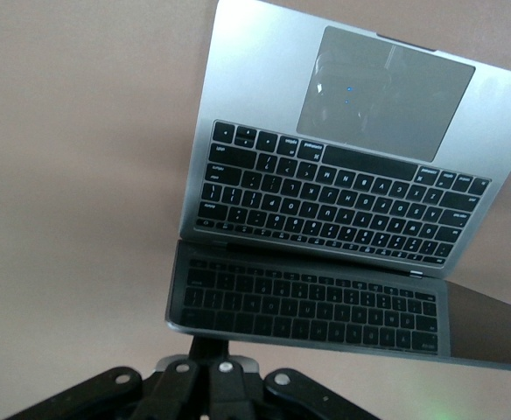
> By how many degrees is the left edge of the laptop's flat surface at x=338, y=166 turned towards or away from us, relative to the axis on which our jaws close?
Towards us by 4°
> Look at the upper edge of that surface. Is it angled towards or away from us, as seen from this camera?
Towards us
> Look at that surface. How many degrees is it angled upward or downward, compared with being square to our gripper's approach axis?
Downward by 20°
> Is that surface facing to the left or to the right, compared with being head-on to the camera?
To the right
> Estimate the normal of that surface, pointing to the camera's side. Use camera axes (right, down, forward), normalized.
x=0.13, y=0.41, z=-0.90
